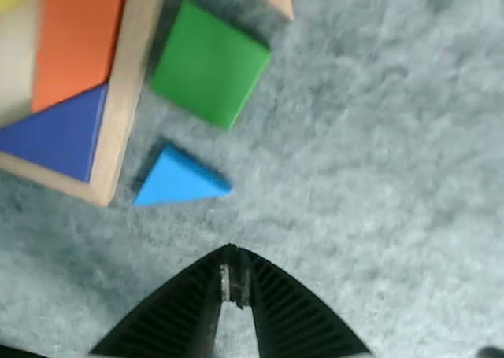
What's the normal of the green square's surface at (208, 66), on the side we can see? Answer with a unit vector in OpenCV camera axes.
[-0.09, 0.46, -0.88]
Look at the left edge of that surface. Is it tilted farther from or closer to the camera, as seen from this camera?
farther from the camera
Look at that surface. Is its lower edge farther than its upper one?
yes
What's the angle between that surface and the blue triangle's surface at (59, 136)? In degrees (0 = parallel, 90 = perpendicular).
2°
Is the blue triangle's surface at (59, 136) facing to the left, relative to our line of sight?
yes
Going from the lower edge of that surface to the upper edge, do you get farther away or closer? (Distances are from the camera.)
closer
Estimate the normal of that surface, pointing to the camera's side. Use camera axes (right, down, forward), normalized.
[-0.08, 0.48, -0.87]
